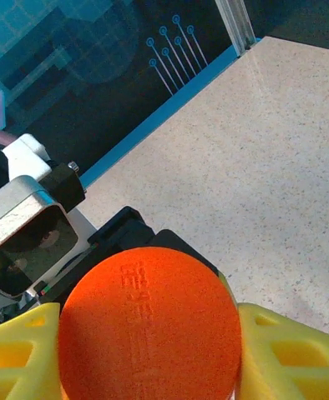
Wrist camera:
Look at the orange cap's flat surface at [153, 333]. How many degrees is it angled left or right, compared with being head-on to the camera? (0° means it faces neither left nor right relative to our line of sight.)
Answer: left by 2°
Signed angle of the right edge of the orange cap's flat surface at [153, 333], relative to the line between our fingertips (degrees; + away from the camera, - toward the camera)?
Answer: -3
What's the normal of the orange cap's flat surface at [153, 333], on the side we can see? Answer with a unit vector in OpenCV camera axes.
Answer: x=-0.01, y=-0.46, z=-0.89
